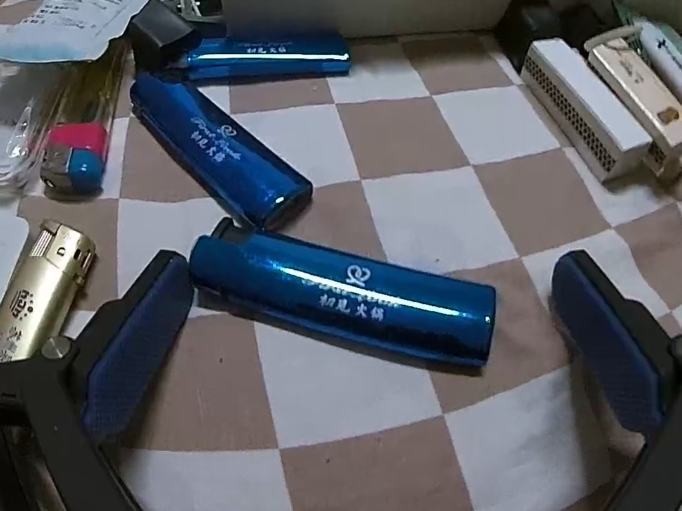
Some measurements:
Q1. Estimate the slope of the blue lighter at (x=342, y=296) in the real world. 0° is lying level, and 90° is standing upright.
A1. 2 deg

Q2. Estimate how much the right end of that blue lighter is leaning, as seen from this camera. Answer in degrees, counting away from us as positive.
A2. -7

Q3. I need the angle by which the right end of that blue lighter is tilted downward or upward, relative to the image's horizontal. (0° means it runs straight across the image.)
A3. Down by 17 deg

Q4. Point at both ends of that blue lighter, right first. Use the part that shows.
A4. (x=493, y=333) and (x=194, y=244)

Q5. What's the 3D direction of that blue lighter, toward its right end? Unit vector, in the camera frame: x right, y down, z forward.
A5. x=0.95, y=0.28, z=-0.13

